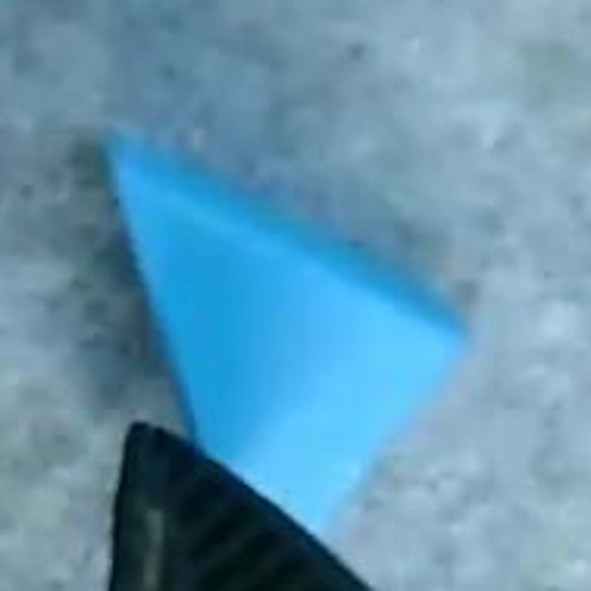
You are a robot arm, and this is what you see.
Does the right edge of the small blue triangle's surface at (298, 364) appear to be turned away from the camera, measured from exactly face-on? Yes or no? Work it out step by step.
Normal (right, down, forward): (0.16, 0.36, -0.92)
Result: Yes
